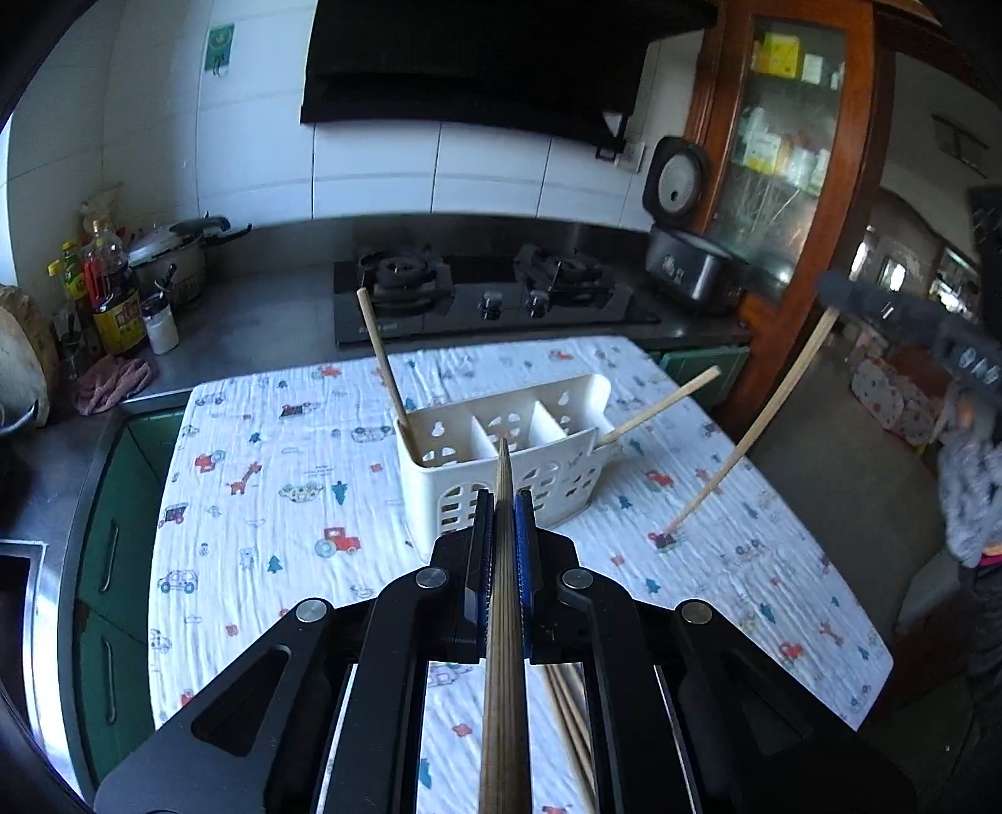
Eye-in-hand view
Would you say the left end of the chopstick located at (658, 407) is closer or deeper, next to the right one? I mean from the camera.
deeper
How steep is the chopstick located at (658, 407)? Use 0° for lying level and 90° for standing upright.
62°
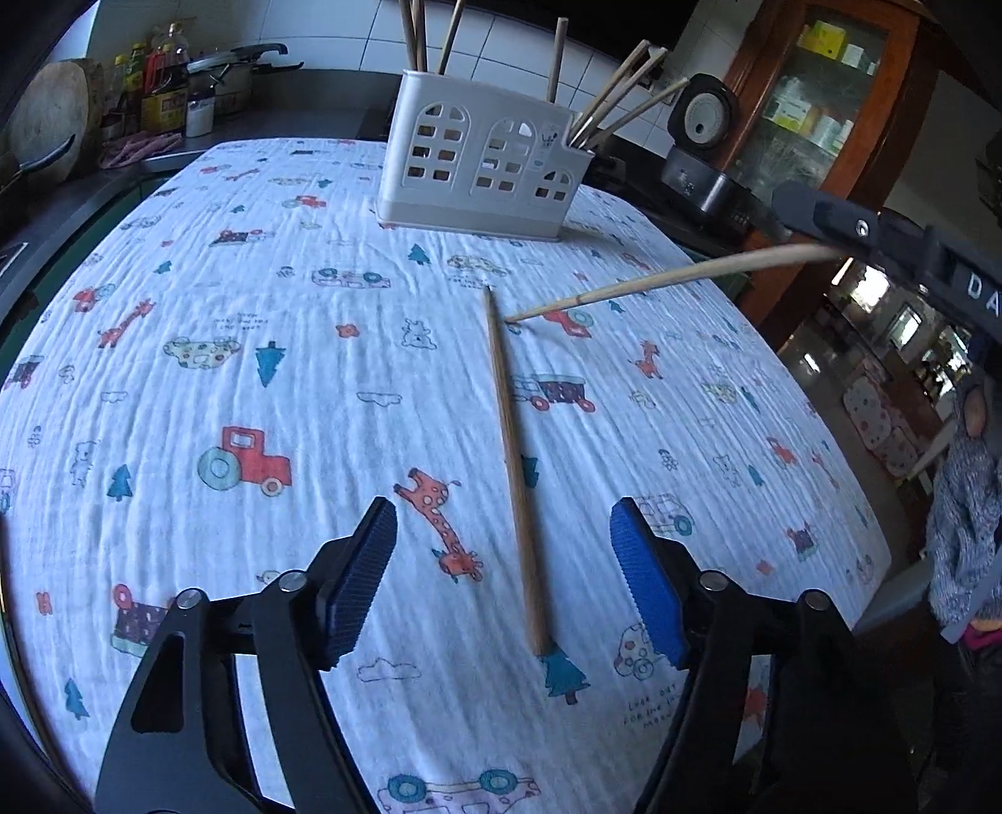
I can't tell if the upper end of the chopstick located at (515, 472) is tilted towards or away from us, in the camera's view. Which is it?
away from us
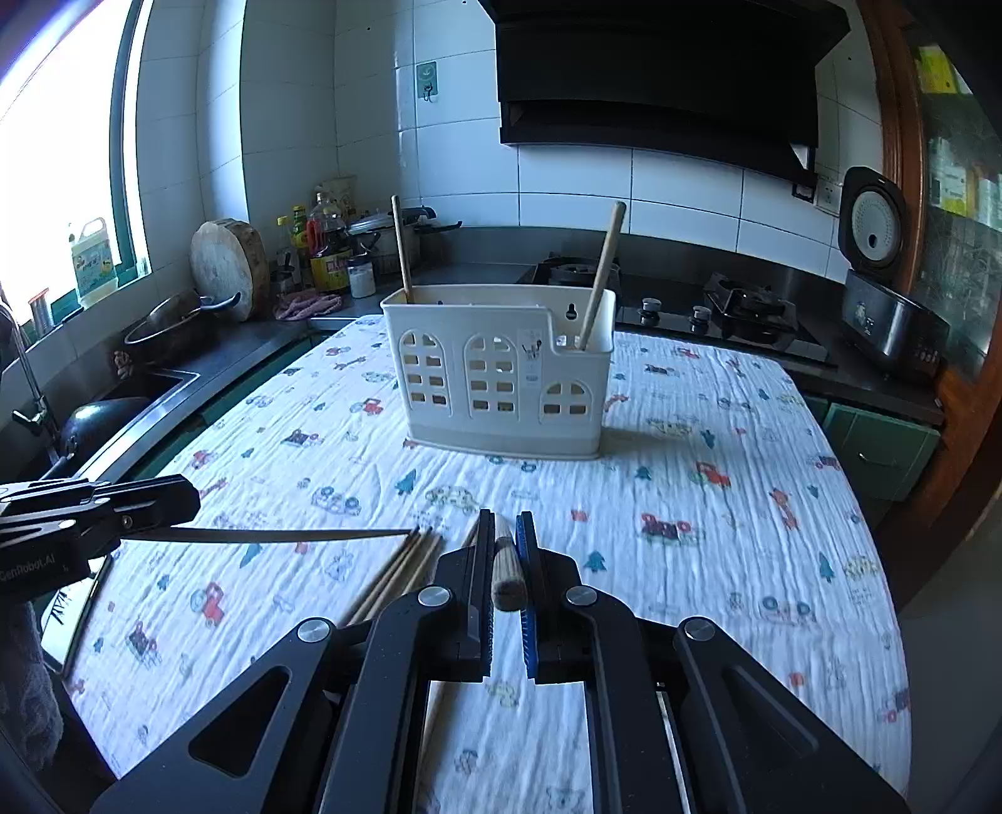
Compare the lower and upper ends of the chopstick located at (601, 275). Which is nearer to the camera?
the upper end
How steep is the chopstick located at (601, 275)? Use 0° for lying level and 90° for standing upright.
62°
